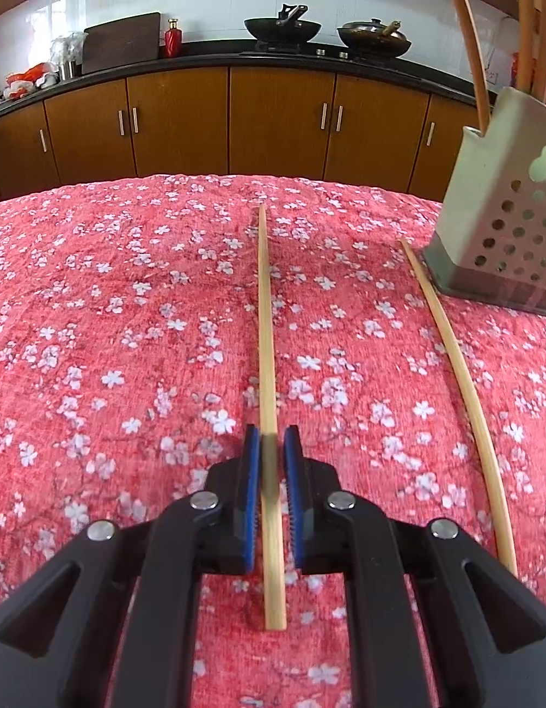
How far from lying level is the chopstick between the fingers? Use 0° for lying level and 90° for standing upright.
0 degrees.
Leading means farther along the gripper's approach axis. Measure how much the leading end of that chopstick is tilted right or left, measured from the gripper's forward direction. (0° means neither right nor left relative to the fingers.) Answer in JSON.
{"direction": "left", "degrees": 2}
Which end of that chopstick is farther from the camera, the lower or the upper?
Upper.
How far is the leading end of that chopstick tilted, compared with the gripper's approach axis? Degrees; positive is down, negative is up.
-36
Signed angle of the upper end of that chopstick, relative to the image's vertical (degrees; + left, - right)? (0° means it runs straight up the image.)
2
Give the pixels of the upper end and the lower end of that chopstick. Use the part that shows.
(x=262, y=204) and (x=275, y=631)
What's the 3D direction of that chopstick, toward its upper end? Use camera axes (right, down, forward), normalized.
(-0.04, -0.78, 0.62)
